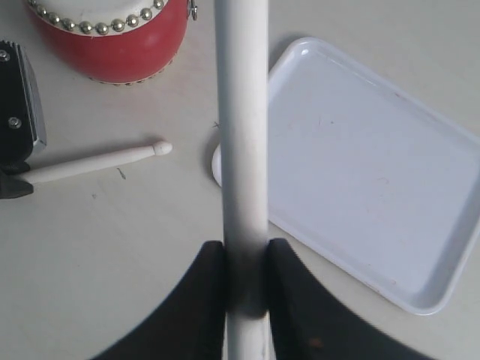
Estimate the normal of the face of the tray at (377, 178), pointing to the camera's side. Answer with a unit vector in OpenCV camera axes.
[0.09, -0.18, -0.98]
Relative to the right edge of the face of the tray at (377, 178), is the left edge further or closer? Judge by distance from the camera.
closer
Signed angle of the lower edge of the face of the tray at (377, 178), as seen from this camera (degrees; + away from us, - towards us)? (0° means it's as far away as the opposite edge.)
-12
